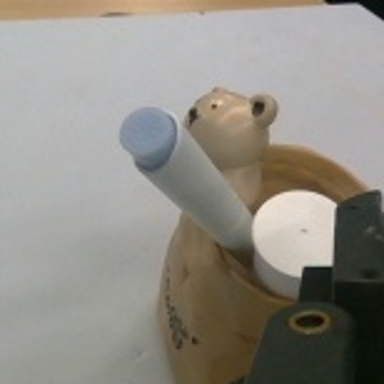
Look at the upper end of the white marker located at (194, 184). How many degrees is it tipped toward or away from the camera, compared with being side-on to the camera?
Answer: 58 degrees toward
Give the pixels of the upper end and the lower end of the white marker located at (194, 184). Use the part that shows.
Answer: (130, 113) and (253, 250)
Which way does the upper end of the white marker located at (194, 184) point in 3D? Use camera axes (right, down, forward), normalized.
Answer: (-0.37, -0.41, -0.83)
